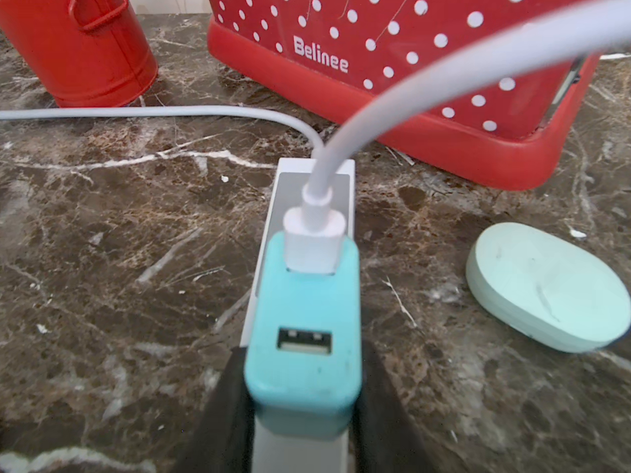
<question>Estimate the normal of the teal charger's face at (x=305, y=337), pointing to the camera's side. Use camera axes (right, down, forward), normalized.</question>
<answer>[-0.01, -0.50, -0.87]</answer>
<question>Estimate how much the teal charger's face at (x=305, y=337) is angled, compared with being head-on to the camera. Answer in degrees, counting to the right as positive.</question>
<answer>-2</answer>
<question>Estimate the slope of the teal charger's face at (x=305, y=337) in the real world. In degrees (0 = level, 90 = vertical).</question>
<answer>3°</answer>
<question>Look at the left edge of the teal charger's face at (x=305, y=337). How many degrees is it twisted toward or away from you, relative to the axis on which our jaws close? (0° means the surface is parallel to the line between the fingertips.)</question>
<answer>2° away</answer>
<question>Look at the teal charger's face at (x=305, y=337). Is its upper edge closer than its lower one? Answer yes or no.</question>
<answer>No</answer>
